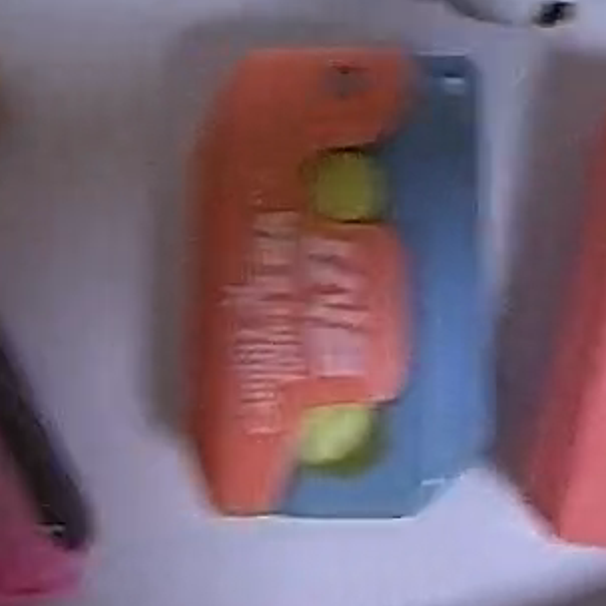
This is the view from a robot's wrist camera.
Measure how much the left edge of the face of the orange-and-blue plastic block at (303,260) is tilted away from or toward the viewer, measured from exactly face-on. Away by 3 degrees
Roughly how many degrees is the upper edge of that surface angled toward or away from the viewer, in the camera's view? 0 degrees
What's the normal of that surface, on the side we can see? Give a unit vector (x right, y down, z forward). [-0.05, 0.04, -1.00]
